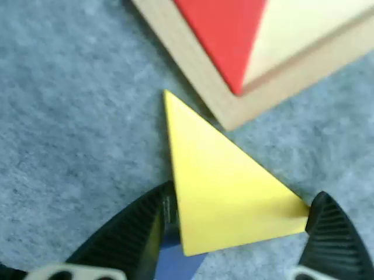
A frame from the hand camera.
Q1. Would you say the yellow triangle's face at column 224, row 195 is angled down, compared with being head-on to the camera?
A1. yes

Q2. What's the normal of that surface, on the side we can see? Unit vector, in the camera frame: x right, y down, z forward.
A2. (-0.01, 0.34, -0.94)

